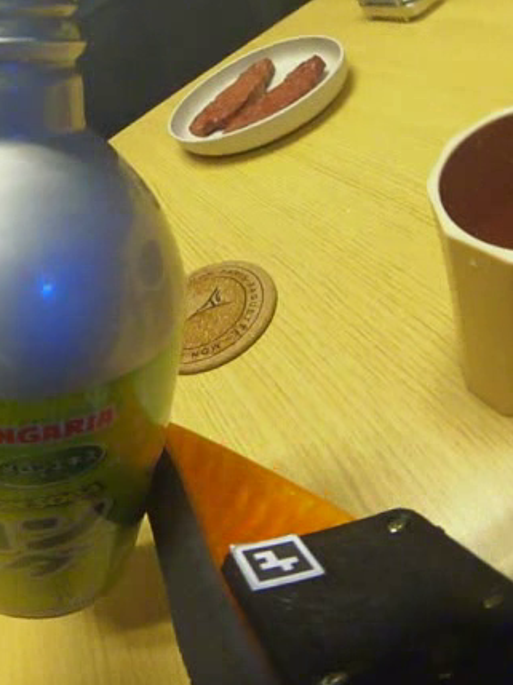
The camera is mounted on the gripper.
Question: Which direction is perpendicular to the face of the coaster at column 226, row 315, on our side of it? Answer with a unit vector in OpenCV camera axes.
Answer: x=-0.35, y=-0.56, z=-0.75

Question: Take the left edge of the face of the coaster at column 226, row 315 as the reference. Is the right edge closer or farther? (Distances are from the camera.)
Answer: Closer.

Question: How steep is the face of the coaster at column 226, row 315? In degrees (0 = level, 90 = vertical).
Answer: 1 degree.

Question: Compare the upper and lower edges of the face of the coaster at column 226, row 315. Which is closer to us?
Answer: Lower.

